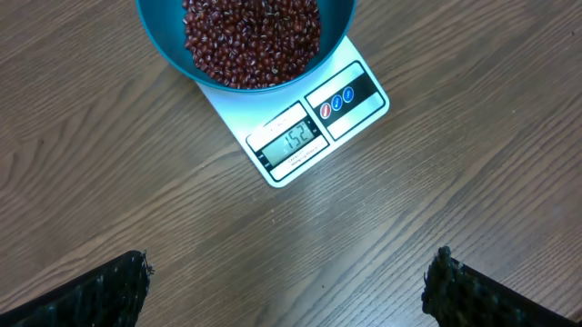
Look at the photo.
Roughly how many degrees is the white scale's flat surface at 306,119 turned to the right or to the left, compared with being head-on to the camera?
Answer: Right by 7 degrees
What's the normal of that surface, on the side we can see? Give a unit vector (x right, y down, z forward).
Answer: x=0.07, y=0.05, z=-1.00
